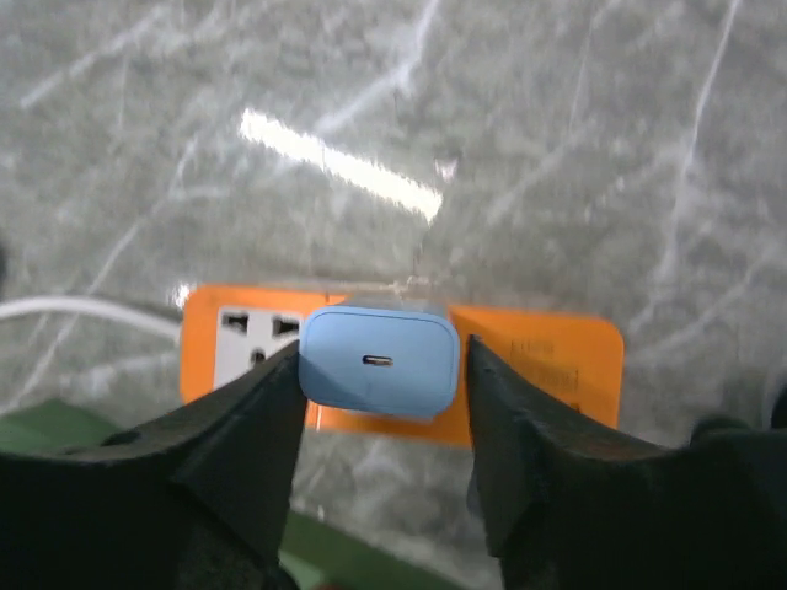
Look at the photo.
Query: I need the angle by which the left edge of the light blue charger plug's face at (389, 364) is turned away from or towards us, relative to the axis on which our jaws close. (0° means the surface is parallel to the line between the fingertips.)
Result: Away from us by 8°.
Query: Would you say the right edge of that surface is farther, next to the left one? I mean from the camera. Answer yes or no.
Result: No.
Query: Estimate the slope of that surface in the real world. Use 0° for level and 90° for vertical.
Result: 3°.
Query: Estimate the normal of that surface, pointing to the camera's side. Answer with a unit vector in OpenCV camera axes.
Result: [-0.18, 0.03, -0.98]
